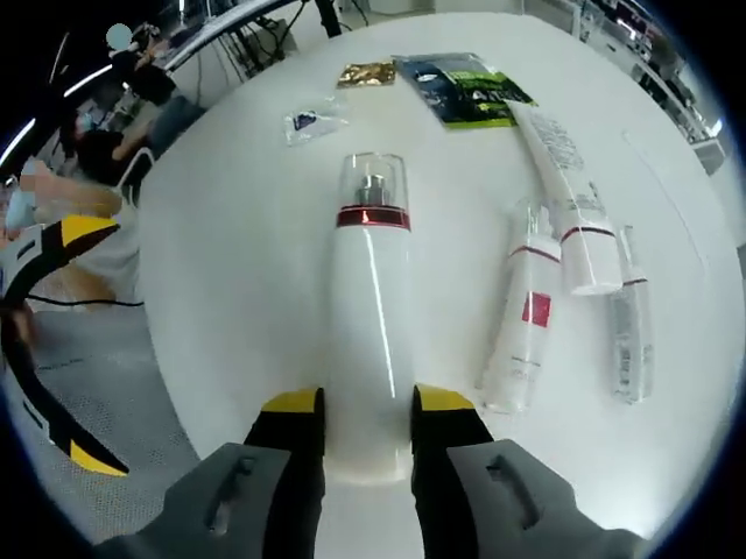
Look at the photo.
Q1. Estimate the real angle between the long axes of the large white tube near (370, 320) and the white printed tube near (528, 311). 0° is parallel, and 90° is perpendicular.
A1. 17°

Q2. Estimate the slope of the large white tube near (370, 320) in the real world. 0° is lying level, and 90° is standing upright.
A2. 1°

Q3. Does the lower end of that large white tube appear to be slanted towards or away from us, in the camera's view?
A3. Towards

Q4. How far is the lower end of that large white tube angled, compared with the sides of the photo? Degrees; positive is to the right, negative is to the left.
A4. -1

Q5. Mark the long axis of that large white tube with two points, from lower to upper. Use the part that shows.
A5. (366, 483) and (374, 154)

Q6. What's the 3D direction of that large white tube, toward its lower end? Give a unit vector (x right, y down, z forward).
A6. x=-0.02, y=0.96, z=-0.27

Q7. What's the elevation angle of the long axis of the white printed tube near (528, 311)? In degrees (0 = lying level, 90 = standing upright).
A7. 1°

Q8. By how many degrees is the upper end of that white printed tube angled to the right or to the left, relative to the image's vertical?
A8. Right by 10°

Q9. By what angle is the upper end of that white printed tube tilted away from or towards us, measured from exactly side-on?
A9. Away by 16°

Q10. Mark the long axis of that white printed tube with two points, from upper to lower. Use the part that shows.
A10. (536, 207) and (501, 412)

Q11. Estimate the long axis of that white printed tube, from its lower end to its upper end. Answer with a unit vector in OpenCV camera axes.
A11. x=0.30, y=-0.93, z=0.22

